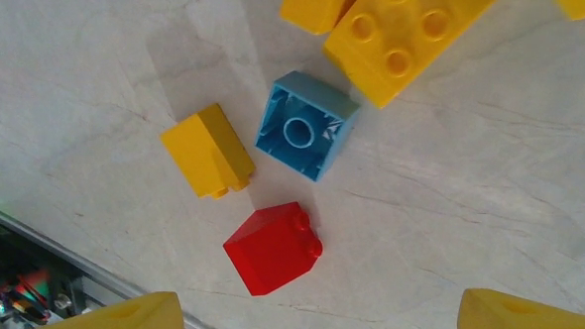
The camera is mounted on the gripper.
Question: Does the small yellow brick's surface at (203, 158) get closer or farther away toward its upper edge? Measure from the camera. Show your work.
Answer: Normal (right, down, forward): (-0.43, 0.44, -0.79)
Result: Closer

